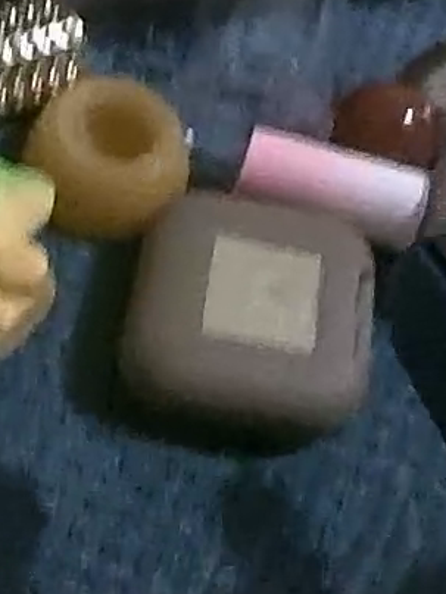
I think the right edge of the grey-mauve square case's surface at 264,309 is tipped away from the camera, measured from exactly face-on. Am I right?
Yep.
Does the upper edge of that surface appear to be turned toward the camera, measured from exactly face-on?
Nope.
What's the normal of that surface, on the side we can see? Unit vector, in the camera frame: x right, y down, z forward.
[0.28, -0.46, -0.85]
